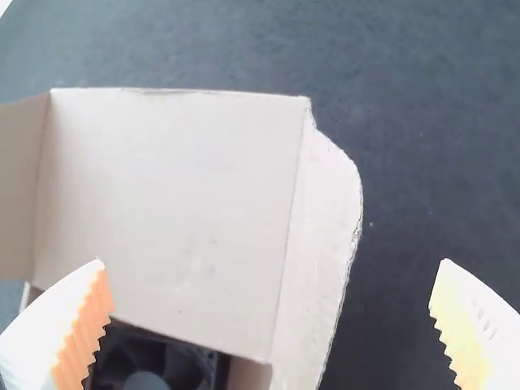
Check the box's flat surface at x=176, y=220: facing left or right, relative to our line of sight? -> Left.
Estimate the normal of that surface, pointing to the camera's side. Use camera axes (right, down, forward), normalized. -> (-0.28, -0.03, -0.96)
